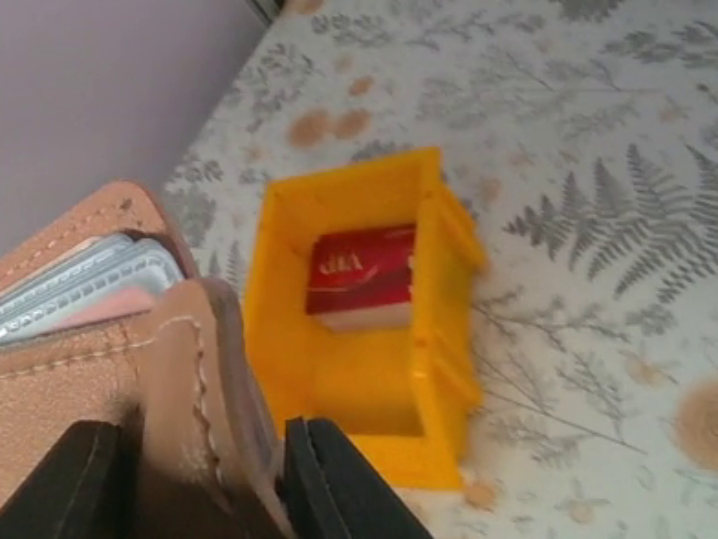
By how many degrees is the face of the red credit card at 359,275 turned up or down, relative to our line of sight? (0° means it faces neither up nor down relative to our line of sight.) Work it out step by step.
Normal (right, down, forward): x=-0.44, y=-0.43, z=-0.79
Result: 28 degrees up

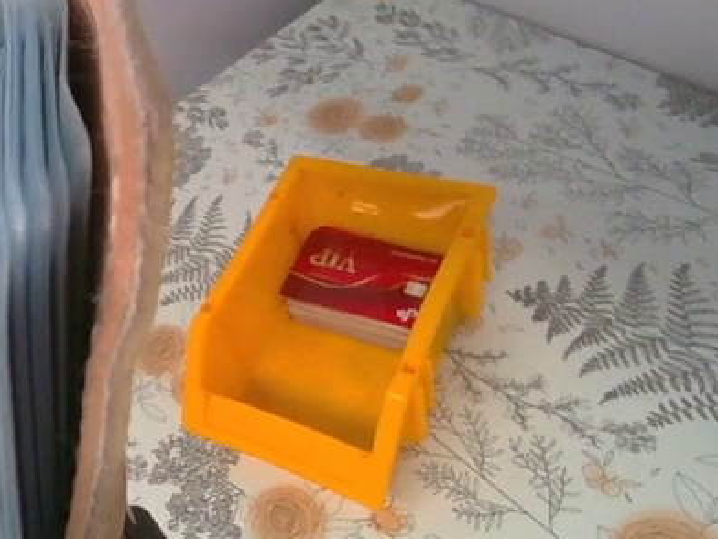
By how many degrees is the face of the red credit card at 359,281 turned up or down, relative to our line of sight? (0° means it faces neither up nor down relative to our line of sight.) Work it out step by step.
Normal (right, down, forward): x=-0.12, y=-0.57, z=-0.82
Result: 34 degrees up

